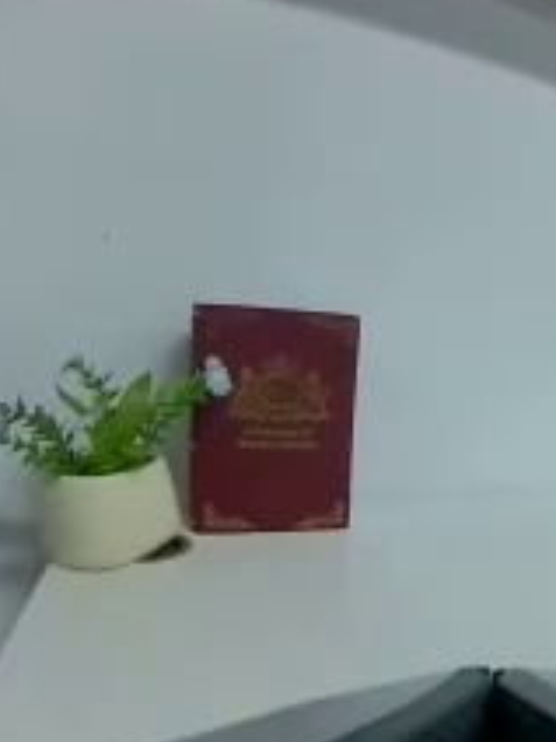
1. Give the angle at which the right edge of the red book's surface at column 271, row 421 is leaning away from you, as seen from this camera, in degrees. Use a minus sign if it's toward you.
1
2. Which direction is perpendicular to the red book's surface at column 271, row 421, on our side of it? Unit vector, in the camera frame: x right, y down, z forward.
x=0.03, y=0.06, z=-1.00
